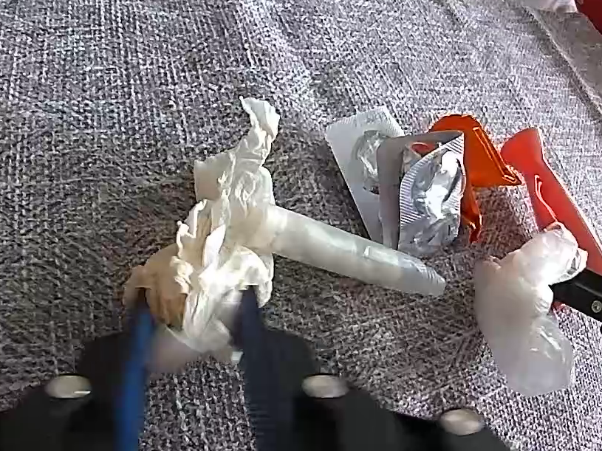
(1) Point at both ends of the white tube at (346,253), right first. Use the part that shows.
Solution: (444,287) and (248,218)
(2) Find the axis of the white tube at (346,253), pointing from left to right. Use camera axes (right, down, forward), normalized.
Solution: x=0.83, y=0.31, z=0.46
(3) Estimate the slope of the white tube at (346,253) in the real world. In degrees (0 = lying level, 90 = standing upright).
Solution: 13°.
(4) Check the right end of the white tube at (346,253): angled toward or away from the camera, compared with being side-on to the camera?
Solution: Away.
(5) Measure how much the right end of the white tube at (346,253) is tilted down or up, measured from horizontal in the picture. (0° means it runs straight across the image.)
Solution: Down by 20°.
